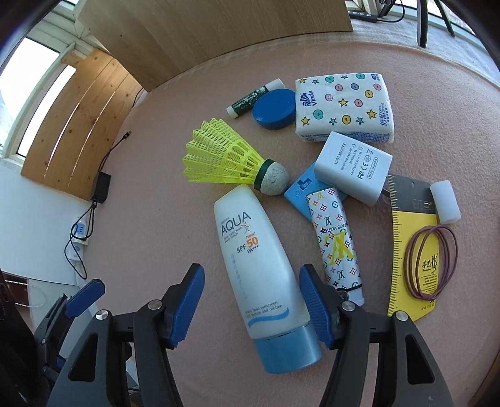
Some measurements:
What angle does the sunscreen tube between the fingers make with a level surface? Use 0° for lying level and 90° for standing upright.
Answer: 2°
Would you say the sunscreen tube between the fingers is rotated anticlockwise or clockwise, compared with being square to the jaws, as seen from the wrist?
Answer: anticlockwise
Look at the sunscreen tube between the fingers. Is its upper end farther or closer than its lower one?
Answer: farther
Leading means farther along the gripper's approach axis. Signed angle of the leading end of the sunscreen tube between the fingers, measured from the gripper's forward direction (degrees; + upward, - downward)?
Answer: 48
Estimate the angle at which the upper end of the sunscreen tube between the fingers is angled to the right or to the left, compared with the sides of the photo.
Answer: 19° to the left
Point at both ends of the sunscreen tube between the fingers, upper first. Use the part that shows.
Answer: x=231, y=188 and x=294, y=371
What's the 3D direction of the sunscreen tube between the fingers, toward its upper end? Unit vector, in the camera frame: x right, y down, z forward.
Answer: (-0.30, -0.81, 0.50)
